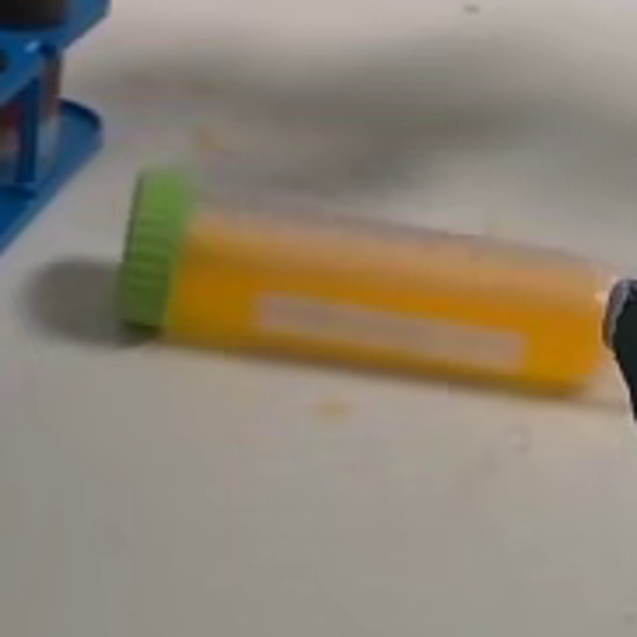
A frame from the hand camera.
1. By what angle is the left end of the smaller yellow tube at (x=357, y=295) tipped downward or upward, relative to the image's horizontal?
8 deg upward.
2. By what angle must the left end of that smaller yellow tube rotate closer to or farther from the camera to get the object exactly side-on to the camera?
Turn it 7 deg farther from the camera.
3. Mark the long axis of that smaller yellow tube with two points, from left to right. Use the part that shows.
(x=122, y=263) and (x=612, y=329)
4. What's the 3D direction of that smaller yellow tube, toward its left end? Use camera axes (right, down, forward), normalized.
(-0.99, -0.13, -0.10)
